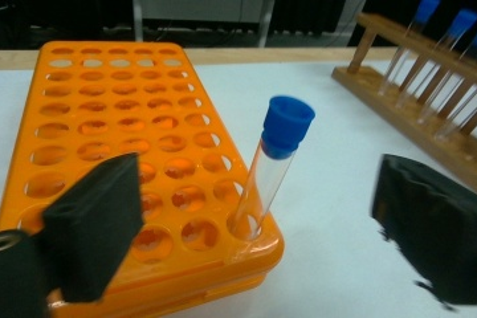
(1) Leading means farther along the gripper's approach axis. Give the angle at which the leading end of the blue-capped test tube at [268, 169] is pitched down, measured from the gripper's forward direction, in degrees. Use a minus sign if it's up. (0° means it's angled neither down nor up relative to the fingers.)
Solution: 63
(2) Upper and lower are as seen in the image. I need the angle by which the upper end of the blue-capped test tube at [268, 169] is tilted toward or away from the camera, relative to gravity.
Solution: 0 deg
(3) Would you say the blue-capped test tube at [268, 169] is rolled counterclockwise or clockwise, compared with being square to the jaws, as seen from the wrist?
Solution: Clockwise
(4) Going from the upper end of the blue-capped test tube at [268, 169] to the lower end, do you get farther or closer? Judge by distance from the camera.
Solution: Farther
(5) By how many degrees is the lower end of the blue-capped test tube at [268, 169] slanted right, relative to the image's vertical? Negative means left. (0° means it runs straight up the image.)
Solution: -23
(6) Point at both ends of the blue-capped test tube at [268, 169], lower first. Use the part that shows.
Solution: [238, 238] and [298, 99]
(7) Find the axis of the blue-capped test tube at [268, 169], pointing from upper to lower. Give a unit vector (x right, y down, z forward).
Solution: (-0.22, 0.70, 0.67)
